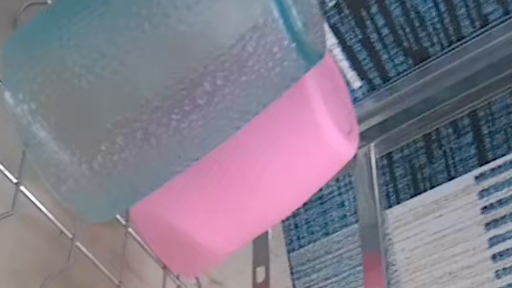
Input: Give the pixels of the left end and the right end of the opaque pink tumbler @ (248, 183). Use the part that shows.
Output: (151, 256) and (355, 102)
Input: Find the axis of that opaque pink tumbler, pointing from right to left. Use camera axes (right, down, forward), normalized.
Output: (-0.81, 0.52, 0.28)
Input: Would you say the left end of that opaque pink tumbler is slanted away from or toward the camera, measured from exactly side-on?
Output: away from the camera
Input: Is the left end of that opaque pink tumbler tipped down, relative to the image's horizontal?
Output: yep
